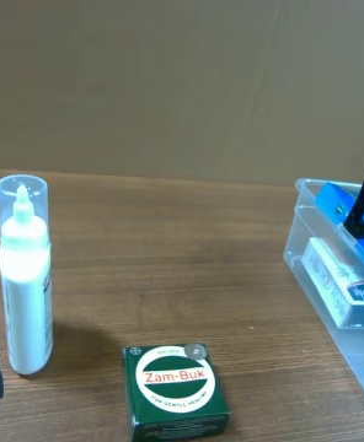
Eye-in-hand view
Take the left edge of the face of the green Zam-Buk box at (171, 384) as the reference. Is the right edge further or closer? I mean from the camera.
Further
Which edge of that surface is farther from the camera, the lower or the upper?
Upper
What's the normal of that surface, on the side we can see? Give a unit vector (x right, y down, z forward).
x=0.17, y=-0.84, z=-0.51
